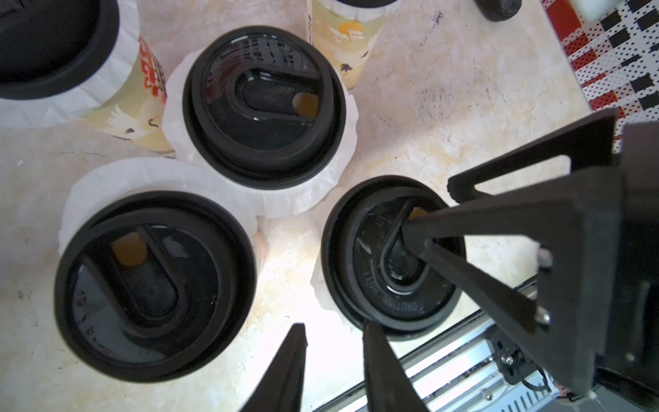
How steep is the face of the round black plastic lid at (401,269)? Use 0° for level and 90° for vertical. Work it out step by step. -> Normal (right, down, forward): x=0.20, y=-0.16, z=-0.97
Up: x=0.13, y=-0.11, z=-0.98
Result: 5°
